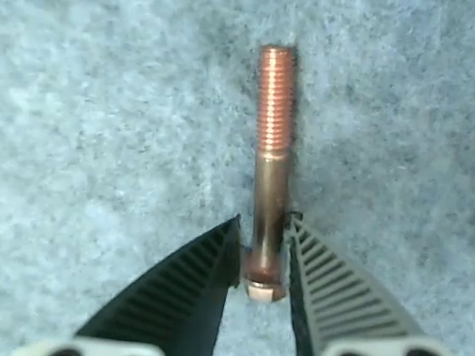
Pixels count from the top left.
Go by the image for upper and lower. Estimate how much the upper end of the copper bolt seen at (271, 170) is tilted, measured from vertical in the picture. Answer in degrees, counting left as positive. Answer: -4
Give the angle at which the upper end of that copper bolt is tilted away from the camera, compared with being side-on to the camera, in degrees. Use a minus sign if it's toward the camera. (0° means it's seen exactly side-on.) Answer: -21
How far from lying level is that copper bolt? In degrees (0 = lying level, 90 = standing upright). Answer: 9 deg
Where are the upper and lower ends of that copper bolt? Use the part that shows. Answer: (279, 46) and (263, 300)
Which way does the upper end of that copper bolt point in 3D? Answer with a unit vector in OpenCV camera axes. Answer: [0.04, -0.94, -0.35]
